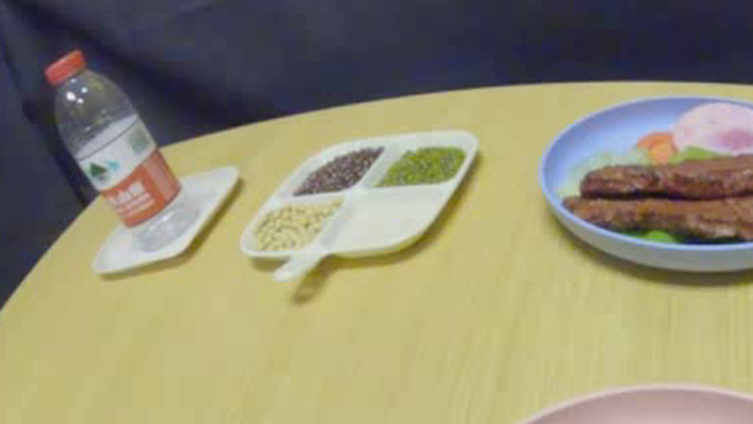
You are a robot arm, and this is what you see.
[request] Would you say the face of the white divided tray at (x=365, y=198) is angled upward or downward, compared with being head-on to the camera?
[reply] up
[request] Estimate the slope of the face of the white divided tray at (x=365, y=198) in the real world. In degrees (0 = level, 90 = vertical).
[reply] 4 degrees
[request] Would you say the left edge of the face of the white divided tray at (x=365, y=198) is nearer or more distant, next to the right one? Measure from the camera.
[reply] more distant
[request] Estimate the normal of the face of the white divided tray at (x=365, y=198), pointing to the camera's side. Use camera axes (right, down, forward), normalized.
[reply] (-0.29, -0.78, -0.55)
